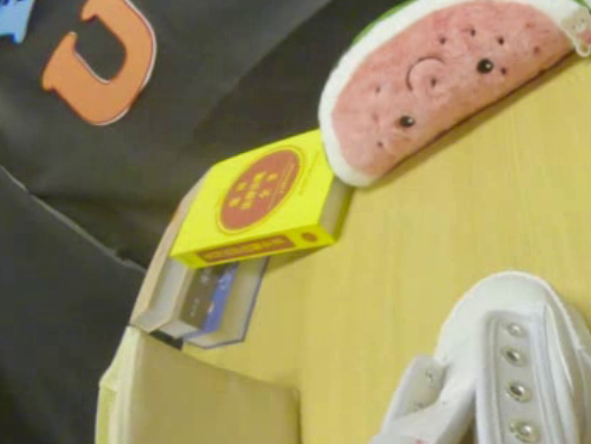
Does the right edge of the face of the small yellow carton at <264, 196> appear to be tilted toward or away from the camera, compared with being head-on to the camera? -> toward
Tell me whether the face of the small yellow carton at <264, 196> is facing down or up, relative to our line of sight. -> up
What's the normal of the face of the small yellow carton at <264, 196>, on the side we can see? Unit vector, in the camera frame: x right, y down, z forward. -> (-0.59, -0.50, -0.63)
